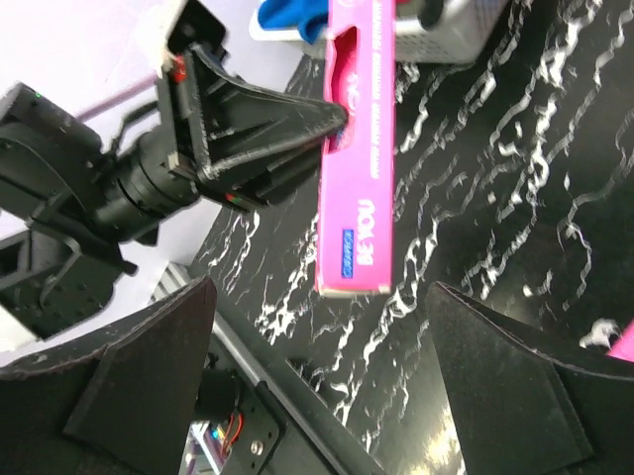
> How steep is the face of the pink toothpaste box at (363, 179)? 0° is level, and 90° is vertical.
32 degrees.
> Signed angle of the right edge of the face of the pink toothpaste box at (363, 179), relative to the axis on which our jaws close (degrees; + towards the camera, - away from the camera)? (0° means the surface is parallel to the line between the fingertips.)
9
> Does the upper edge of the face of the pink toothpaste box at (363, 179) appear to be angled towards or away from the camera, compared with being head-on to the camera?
Away from the camera.
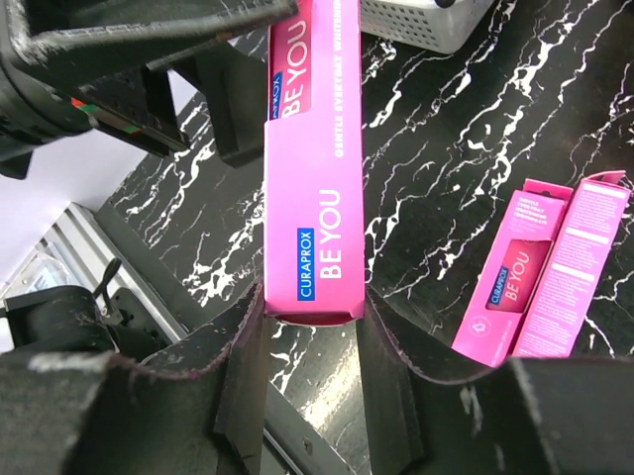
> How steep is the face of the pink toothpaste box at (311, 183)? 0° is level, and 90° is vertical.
29 degrees.
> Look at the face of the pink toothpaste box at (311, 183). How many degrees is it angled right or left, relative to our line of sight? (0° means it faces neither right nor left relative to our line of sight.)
2 degrees right.
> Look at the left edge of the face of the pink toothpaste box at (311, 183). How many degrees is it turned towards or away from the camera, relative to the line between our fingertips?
4 degrees towards the camera.
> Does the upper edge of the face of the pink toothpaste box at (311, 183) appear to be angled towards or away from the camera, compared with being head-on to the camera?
Away from the camera.
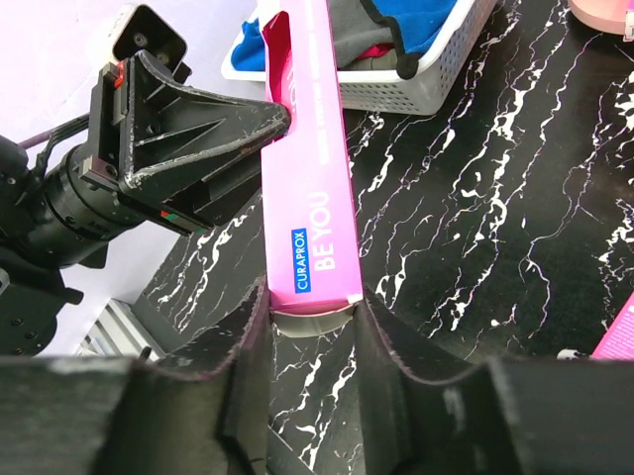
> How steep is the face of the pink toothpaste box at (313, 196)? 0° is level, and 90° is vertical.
20 degrees.
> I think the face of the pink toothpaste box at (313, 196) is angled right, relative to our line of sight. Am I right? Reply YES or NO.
NO
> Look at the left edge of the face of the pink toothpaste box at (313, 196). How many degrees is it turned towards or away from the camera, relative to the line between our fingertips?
13 degrees away from the camera.
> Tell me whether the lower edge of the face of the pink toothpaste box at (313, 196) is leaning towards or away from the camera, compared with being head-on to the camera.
Towards the camera.
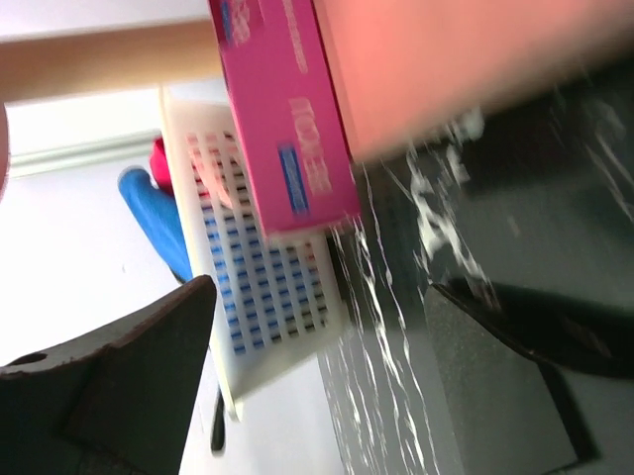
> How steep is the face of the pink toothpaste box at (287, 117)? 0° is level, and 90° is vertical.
85 degrees.
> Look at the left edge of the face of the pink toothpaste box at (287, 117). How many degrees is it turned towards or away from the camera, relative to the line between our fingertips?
6 degrees towards the camera.
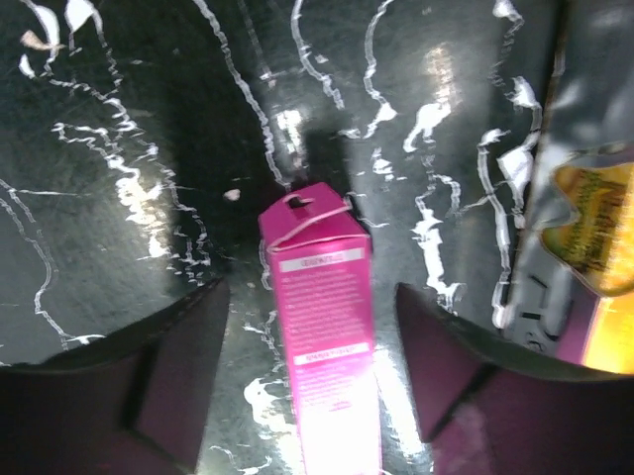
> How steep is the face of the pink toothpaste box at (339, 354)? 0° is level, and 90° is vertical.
0 degrees.
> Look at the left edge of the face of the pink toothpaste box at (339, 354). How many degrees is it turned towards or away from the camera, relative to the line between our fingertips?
11 degrees towards the camera.
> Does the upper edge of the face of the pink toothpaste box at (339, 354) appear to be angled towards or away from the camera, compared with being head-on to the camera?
Towards the camera.
